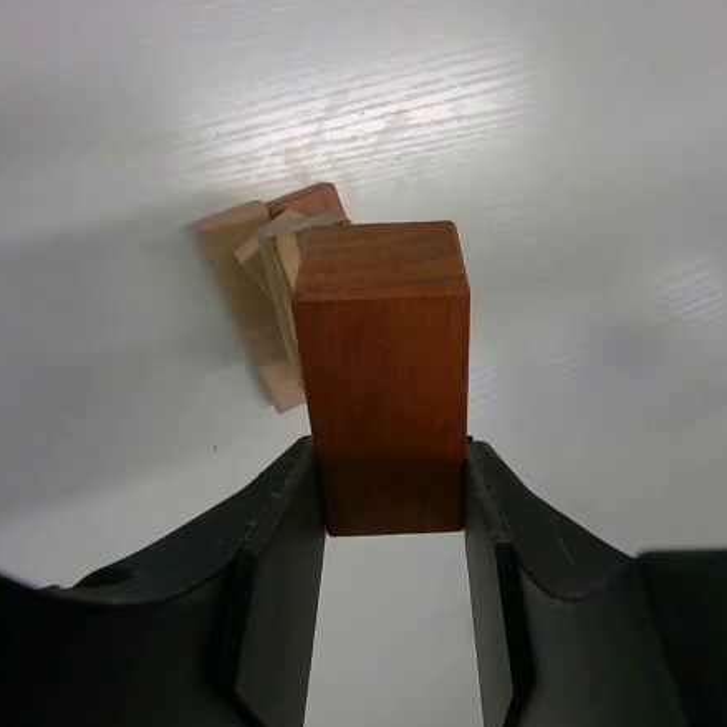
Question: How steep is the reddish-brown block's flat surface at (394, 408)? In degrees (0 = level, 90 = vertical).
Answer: 22°

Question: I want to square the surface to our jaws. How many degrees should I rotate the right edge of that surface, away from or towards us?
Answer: Turn it 4° towards us

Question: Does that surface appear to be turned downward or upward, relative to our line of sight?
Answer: Down

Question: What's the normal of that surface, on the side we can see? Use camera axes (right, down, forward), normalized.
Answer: (-0.01, 0.52, -0.85)

